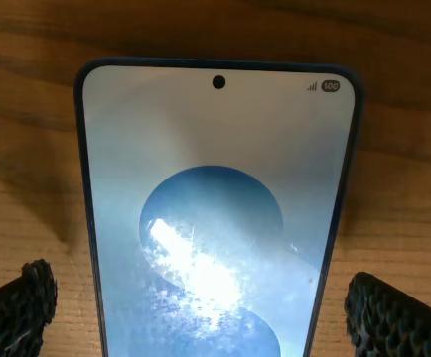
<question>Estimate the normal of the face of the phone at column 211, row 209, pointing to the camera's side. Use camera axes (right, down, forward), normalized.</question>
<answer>[0.03, 0.35, -0.94]</answer>
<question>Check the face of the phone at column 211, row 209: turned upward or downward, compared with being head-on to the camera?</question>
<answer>Down.</answer>
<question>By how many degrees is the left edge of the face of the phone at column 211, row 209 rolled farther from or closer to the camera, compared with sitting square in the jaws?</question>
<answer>1 degree farther.</answer>
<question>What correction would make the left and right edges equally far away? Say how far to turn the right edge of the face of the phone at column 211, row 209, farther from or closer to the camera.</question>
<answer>Turn it 1 degree closer to the camera.</answer>
